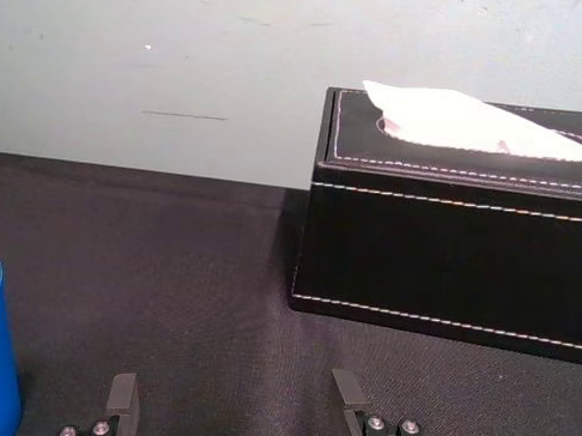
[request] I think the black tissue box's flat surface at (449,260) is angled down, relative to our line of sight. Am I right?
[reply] yes
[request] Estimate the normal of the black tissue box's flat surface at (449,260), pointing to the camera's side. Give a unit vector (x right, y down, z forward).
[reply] x=-0.11, y=0.52, z=-0.84
